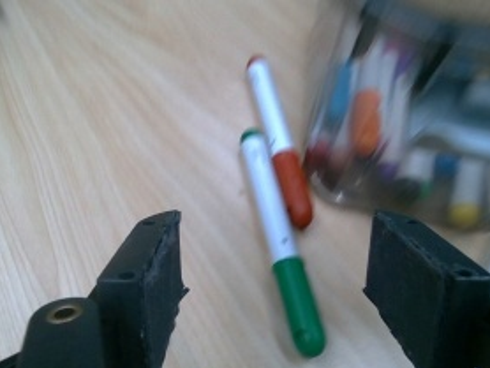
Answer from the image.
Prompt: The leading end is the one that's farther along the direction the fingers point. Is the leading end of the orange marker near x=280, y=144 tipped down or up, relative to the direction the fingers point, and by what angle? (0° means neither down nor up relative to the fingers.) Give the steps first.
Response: Ends: upper x=252, y=57; lower x=307, y=227
Axis, lower to upper (right, down, forward): [-0.19, -0.81, 0.56]
Fingers: [-0.01, -0.24, 0.97]
Result: up by 41 degrees

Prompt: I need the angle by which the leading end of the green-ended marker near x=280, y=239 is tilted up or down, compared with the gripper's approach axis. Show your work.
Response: Ends: upper x=247, y=129; lower x=314, y=355
Axis, lower to upper (right, down, forward): [-0.22, -0.81, 0.55]
Fingers: [-0.01, -0.24, 0.97]
Result: up by 42 degrees

